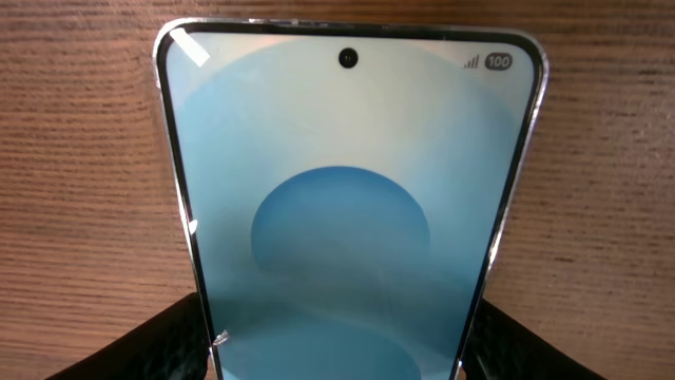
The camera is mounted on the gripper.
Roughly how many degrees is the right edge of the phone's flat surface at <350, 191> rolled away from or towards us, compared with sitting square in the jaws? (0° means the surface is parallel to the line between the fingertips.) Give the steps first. Normal (right, down, forward): (-0.03, 0.38, -0.92)
Line between the fingertips: (1.00, 0.01, 0.00)
Result: Towards by 1°
